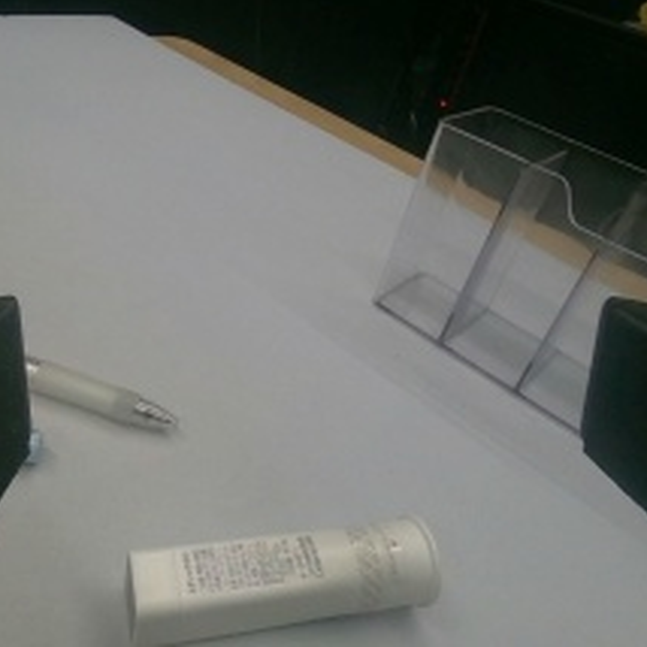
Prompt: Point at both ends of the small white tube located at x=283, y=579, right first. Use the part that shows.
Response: x=440, y=563 and x=127, y=594

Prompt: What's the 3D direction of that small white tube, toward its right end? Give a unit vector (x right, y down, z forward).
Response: x=0.92, y=0.01, z=0.40

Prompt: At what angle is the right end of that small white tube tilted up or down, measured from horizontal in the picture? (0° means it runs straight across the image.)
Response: 6° up

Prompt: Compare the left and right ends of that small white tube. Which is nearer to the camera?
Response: left

